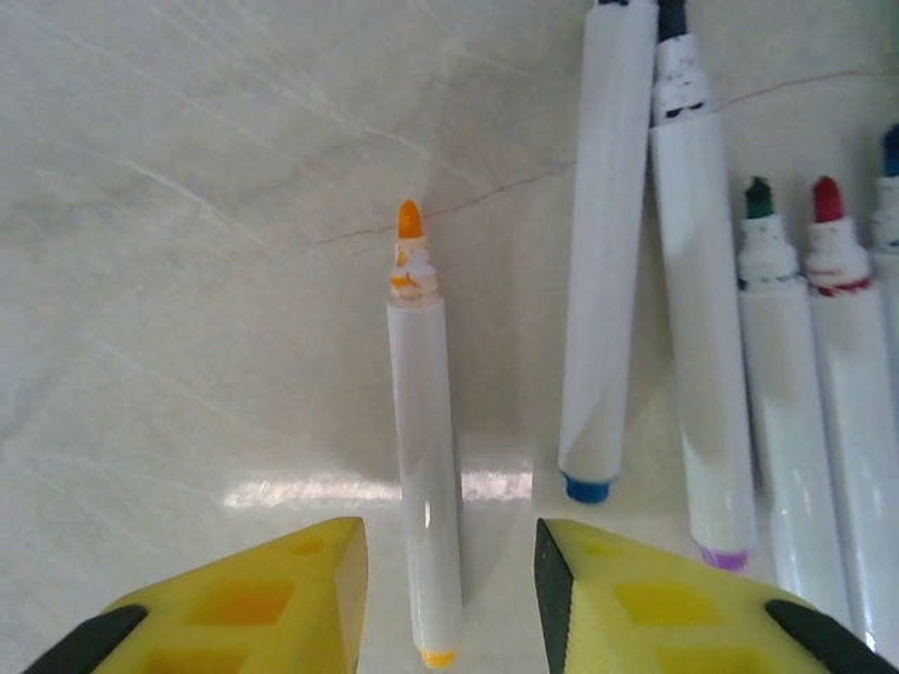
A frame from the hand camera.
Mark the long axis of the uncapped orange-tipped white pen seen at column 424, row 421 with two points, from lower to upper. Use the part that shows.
column 443, row 668 and column 407, row 200
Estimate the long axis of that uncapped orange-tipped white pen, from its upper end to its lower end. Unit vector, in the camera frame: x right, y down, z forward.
x=0.06, y=0.95, z=0.32
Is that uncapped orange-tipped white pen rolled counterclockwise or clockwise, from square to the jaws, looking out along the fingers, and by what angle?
counterclockwise by 3°
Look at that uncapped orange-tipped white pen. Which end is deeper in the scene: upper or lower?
lower
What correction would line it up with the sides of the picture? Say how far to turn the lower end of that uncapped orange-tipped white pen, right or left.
turn it left by 4°
